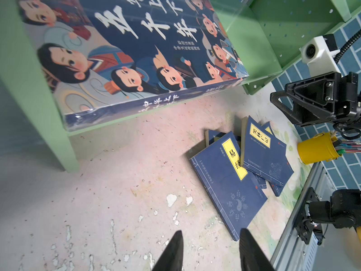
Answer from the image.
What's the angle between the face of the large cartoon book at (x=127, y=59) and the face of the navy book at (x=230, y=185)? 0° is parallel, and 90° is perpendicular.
6°
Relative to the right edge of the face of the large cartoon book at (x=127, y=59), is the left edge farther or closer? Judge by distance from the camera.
Closer
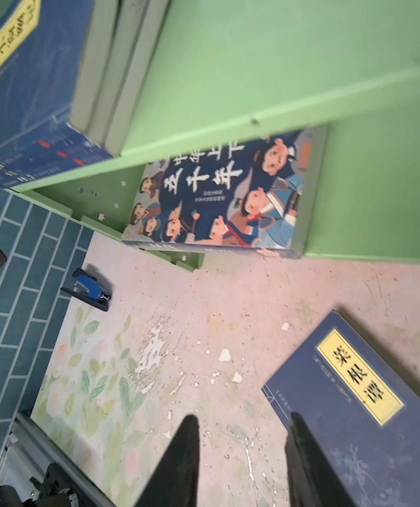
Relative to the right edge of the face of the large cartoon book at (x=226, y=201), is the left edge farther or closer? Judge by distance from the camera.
Farther
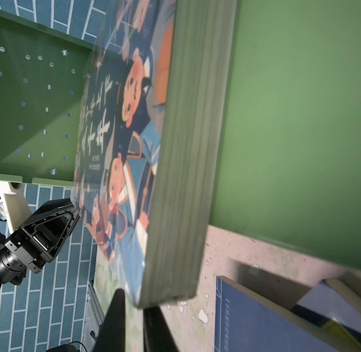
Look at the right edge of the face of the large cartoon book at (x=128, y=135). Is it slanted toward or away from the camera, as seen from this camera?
Toward the camera
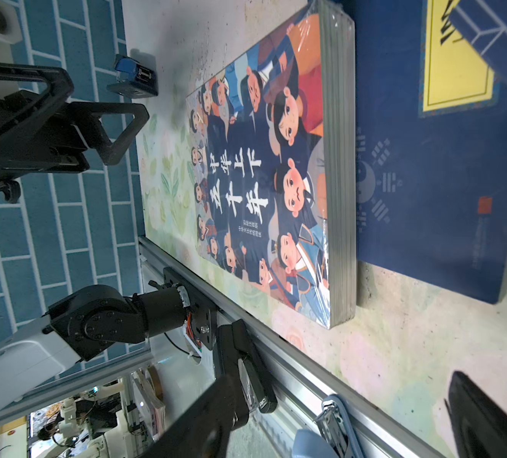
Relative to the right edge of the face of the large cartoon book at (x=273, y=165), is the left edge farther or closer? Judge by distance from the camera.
Farther
